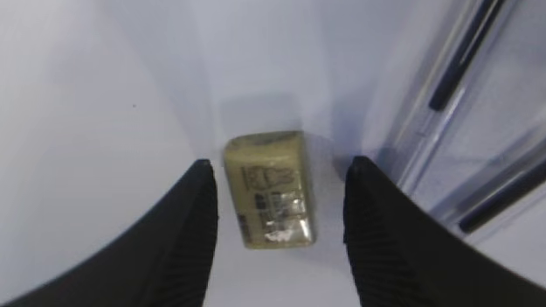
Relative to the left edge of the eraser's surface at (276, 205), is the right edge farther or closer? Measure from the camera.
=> Closer
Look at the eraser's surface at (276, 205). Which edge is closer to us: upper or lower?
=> Upper
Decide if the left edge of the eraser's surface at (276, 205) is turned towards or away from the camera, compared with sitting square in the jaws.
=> Away
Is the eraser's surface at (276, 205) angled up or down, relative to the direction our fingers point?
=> Up
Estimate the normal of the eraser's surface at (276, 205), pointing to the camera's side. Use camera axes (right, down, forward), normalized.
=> [-0.19, 0.42, -0.89]
